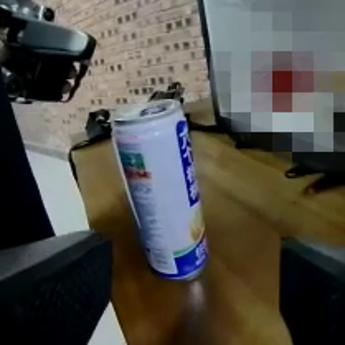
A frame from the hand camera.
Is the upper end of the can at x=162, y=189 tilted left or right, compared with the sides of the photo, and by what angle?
13° left
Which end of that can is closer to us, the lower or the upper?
the upper end
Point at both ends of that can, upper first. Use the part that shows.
x=144, y=102 and x=185, y=280
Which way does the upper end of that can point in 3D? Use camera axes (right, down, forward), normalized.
(-0.18, -0.89, -0.42)
